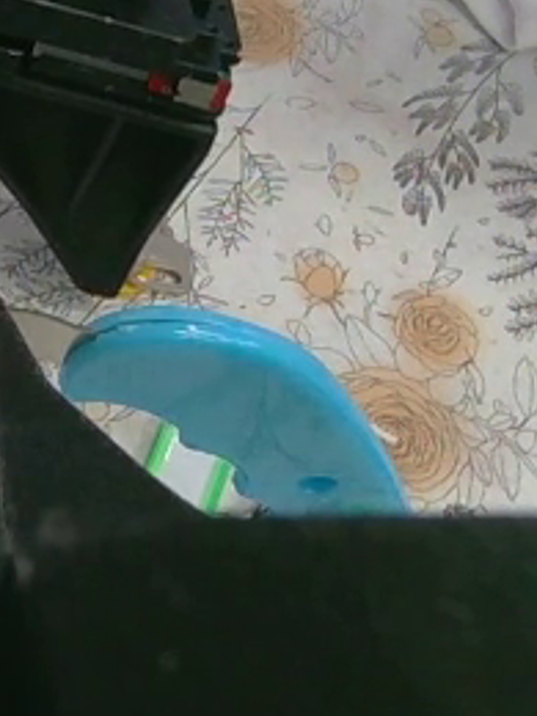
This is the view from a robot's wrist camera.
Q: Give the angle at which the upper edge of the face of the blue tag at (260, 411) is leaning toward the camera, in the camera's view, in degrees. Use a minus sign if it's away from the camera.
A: 56
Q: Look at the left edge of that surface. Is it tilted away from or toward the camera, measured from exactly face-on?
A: Toward.
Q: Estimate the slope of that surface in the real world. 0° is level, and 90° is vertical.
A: 81 degrees.
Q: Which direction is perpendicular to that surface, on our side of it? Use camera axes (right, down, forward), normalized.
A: [0.17, 0.79, -0.59]
